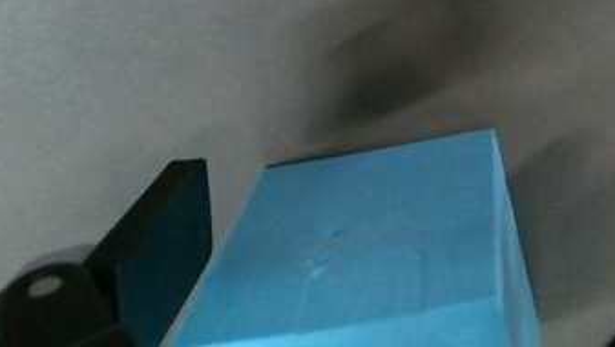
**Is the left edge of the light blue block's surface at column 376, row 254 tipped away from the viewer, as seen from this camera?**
Yes

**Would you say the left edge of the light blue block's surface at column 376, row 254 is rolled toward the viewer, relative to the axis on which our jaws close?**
No

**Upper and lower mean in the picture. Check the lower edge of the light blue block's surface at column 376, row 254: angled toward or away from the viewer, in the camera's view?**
Toward the viewer

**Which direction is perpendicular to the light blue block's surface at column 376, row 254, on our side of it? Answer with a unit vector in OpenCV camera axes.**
(-0.26, -0.84, -0.48)

